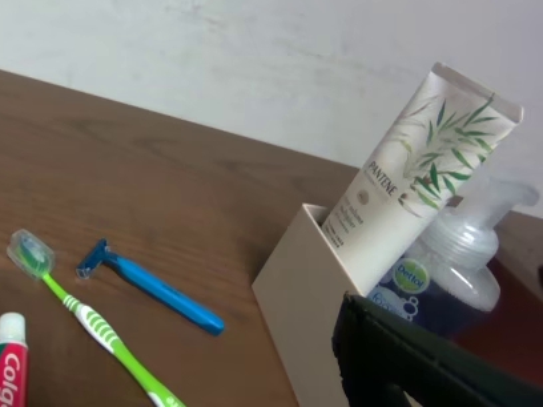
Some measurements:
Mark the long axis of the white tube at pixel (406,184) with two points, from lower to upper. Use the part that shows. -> (337,275) and (485,80)
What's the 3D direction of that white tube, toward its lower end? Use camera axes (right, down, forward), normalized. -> [-0.45, 0.79, 0.42]
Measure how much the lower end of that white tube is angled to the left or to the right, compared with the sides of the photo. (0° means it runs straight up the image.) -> left by 37°
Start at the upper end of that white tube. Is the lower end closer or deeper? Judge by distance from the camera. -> deeper
